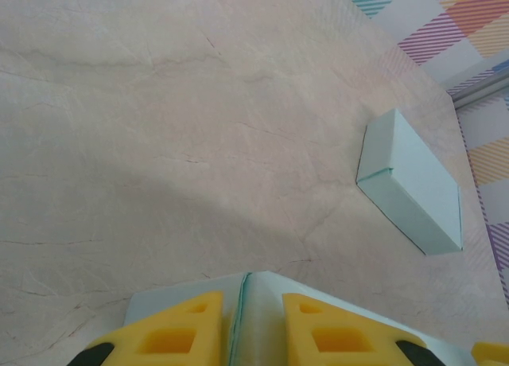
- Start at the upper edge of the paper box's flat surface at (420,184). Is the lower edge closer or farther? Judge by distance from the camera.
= closer
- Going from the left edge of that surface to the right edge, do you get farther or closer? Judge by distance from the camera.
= farther
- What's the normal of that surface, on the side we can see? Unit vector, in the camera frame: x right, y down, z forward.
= (0.60, -0.31, -0.74)
